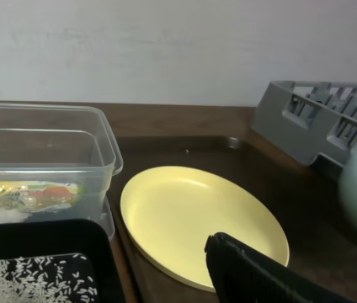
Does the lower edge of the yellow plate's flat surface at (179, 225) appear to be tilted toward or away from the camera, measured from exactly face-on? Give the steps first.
Normal (right, down, forward): x=0.27, y=-0.83, z=-0.49
Result: toward the camera

